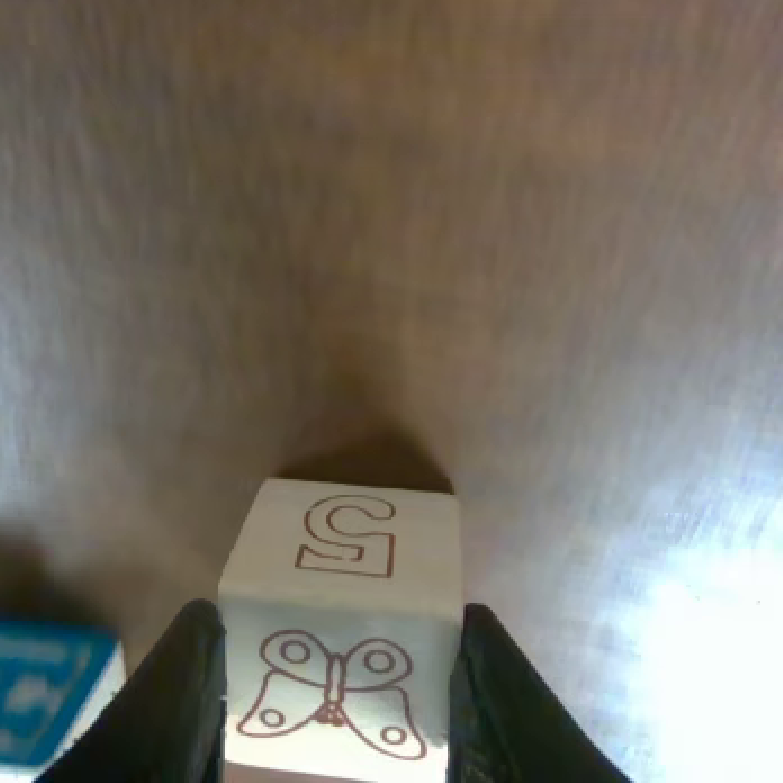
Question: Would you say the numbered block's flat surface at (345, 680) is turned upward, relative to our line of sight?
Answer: Nope

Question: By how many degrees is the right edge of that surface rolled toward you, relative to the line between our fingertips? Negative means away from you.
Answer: 7

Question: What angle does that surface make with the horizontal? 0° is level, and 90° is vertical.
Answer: 7 deg

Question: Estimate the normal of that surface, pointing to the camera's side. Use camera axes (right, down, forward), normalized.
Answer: (-0.06, 0.25, -0.97)

